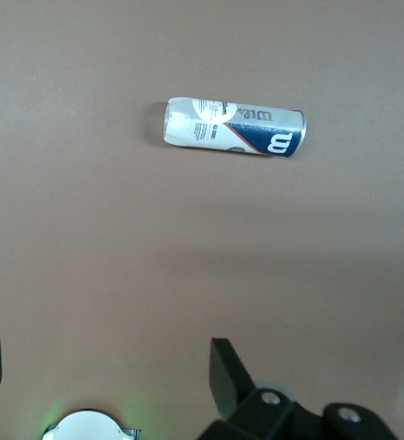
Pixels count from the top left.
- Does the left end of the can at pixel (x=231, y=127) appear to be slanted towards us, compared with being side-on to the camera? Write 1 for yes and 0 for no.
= 1
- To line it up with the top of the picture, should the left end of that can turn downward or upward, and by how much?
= Turn it downward by 7°.
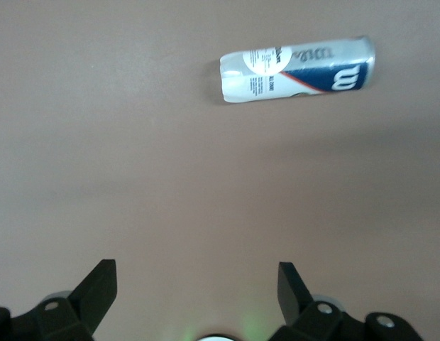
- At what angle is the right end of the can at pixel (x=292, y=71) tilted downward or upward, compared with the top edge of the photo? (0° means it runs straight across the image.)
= Upward by 8°.
